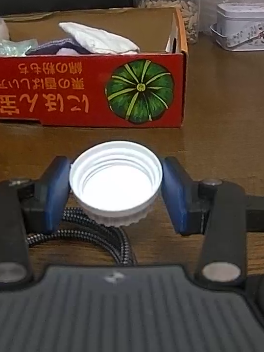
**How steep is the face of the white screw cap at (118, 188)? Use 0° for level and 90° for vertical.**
9 degrees

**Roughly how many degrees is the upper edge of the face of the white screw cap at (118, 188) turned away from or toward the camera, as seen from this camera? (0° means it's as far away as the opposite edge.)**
43 degrees away

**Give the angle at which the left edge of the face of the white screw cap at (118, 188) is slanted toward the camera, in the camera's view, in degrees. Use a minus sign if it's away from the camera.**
-4

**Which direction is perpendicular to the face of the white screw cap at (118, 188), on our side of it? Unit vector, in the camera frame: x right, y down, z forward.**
[-0.03, -0.71, -0.71]

